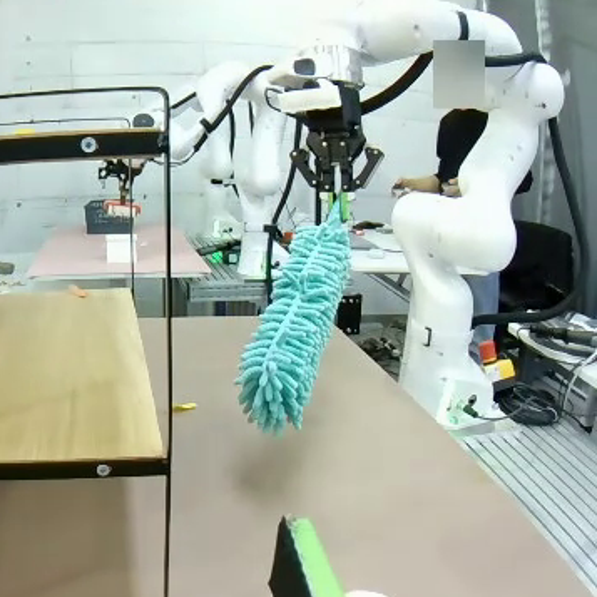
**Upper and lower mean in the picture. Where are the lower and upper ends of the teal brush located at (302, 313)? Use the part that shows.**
(259, 428) and (341, 197)

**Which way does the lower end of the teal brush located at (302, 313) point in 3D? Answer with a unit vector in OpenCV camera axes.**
x=-0.26, y=0.70, z=-0.67

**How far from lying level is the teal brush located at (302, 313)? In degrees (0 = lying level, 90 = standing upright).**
31 degrees

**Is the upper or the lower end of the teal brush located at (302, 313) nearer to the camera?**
Lower

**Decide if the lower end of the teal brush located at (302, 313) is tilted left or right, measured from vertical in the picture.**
Left

